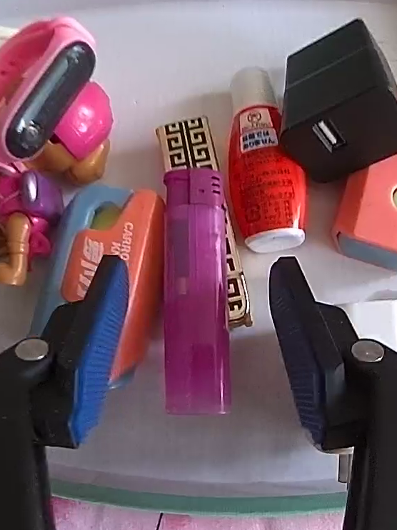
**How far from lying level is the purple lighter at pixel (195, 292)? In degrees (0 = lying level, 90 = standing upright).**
4°

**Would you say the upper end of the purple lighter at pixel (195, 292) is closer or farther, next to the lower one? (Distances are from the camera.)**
farther

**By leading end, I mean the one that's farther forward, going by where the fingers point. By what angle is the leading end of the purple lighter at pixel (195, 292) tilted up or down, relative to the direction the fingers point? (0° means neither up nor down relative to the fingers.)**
up by 48°

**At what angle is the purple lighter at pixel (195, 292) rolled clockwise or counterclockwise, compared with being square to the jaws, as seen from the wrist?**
counterclockwise by 1°

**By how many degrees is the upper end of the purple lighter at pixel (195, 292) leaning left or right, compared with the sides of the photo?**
left by 1°

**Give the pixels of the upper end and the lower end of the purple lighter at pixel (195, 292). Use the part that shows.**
(193, 167) and (197, 416)

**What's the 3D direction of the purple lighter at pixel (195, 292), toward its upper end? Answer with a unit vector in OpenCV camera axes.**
[-0.02, -0.98, 0.21]

